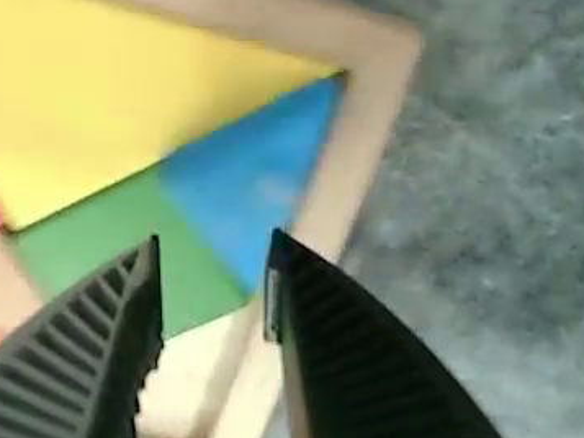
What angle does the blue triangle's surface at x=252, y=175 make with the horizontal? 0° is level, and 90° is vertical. 2 deg
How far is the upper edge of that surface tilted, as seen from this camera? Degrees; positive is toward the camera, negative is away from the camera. 27
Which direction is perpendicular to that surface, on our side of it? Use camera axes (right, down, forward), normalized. (0.02, 0.50, -0.86)
